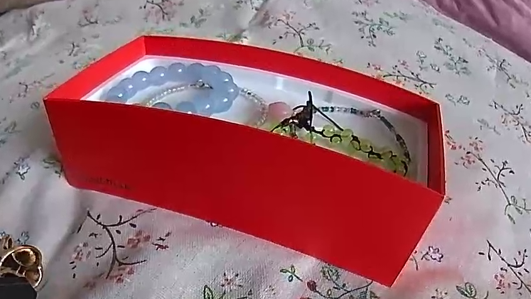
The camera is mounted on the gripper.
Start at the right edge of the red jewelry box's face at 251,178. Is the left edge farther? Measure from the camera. yes
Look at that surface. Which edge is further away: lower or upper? lower
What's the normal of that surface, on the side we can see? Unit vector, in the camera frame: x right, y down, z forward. (-0.32, 0.47, -0.82)
